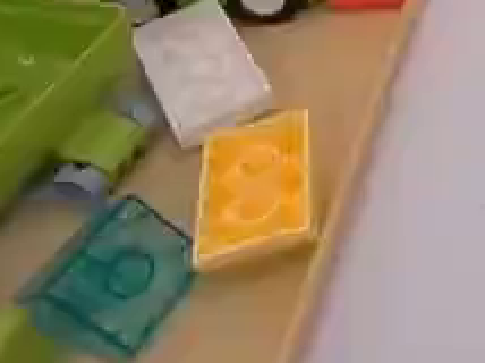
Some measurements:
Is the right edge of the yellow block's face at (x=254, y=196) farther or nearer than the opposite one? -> nearer
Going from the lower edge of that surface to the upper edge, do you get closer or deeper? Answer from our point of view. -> deeper
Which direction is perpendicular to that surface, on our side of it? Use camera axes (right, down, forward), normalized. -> x=-0.27, y=-0.63, z=-0.73
